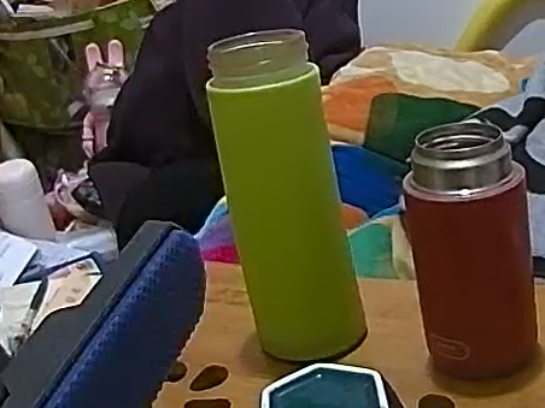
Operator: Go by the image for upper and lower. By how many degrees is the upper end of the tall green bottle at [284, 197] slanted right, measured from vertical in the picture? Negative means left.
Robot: -10
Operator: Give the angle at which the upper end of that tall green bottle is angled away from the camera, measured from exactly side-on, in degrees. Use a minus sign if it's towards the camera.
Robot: -21
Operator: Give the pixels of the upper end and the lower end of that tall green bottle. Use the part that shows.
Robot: [258, 32] and [318, 360]
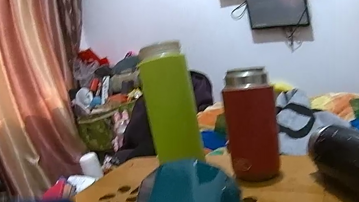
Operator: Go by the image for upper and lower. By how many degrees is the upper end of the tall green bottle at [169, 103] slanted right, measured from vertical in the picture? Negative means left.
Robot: -13
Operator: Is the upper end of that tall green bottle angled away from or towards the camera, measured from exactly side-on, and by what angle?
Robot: towards the camera by 3°
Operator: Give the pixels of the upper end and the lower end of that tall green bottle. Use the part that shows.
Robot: [156, 43] and [183, 164]
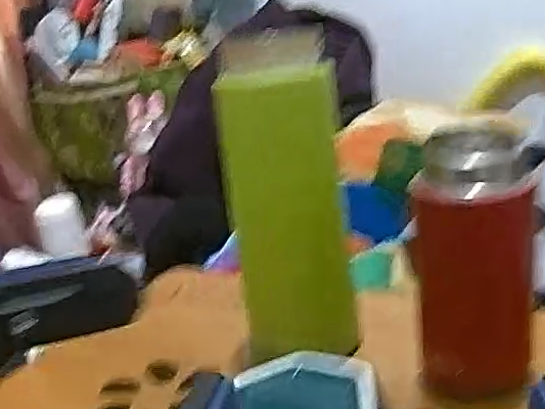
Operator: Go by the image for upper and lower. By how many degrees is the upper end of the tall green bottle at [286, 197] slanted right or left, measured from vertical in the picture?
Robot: left by 7°
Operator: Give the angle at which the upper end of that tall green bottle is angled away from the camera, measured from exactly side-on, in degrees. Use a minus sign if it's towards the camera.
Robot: -16
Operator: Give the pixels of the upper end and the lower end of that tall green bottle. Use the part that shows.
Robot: [269, 33] and [307, 361]
